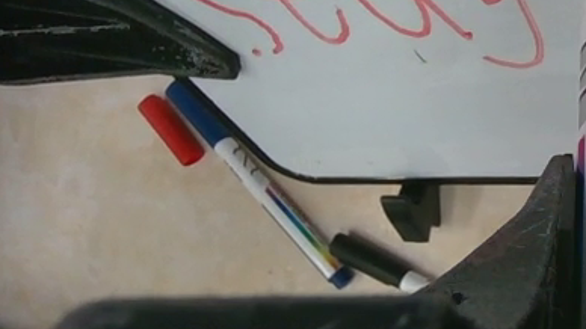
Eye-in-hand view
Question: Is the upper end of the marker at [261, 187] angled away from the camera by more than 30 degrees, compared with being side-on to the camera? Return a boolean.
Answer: False

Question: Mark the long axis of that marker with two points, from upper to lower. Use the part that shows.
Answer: [171, 83] and [346, 284]

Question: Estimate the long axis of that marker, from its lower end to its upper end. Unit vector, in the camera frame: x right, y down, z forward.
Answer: (-0.59, -0.72, 0.36)

